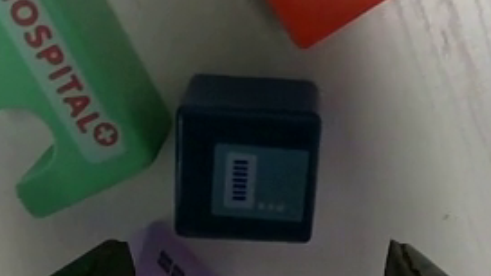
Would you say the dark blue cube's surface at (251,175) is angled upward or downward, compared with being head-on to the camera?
downward
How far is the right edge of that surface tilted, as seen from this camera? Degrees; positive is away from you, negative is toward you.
-4
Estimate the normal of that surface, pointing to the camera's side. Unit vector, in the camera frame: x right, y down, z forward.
(-0.07, 0.30, -0.95)
